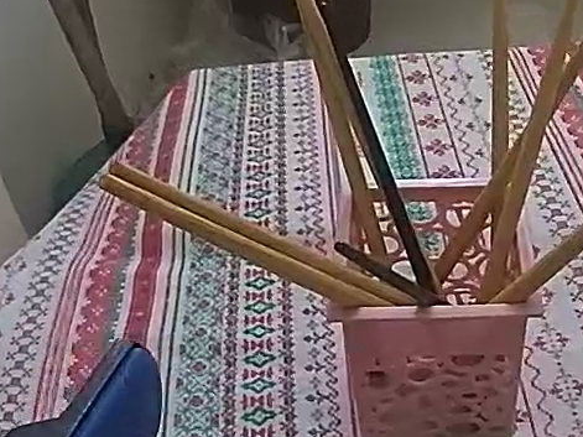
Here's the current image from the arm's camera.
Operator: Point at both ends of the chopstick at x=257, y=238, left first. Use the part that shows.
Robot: x=109, y=166 and x=408, y=305
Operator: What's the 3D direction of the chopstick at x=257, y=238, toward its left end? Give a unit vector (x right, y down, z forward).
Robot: [-0.61, -0.31, -0.73]
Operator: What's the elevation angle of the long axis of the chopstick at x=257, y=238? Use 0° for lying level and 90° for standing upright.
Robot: 53°.
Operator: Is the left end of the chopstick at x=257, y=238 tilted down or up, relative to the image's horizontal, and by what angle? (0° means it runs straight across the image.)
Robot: Up by 25°.
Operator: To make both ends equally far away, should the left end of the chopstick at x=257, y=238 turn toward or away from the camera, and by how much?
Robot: Turn it away from the camera by 48°.
